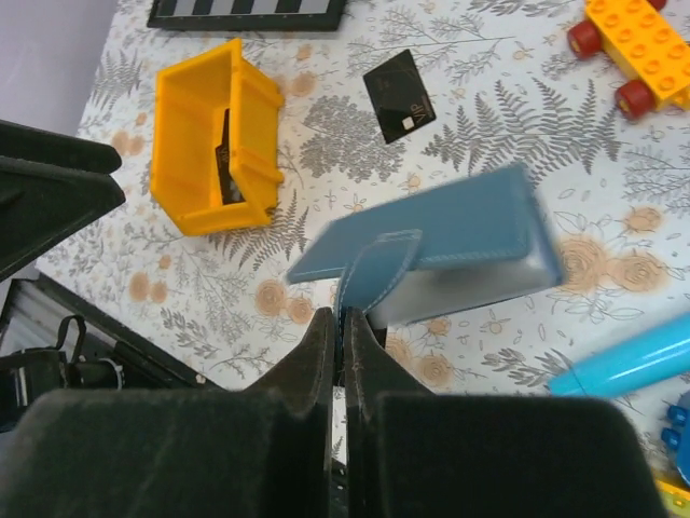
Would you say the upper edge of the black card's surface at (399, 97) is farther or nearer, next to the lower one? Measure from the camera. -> farther
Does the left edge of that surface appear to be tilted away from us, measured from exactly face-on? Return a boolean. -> true
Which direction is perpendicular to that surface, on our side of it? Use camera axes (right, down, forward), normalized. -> [-0.46, -0.14, -0.88]
